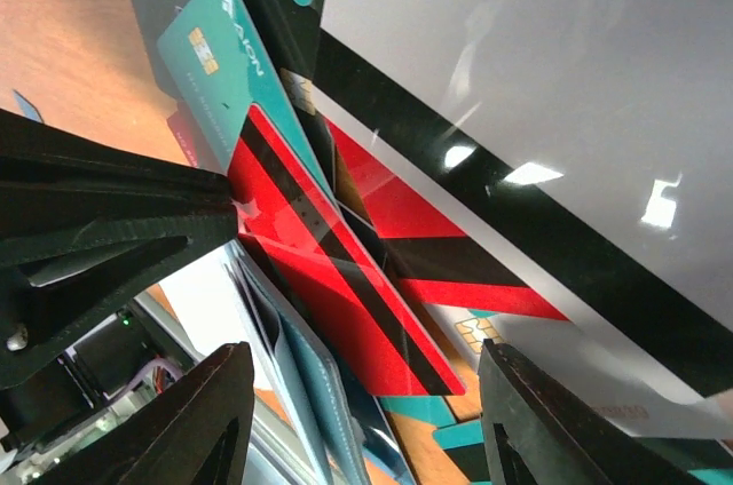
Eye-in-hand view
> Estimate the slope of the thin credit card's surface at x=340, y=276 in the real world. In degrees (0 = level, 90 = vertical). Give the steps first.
Normal (right, down, forward): (-0.68, 0.52, -0.52)
Up: (-0.67, 0.52, -0.52)
Result: 1°
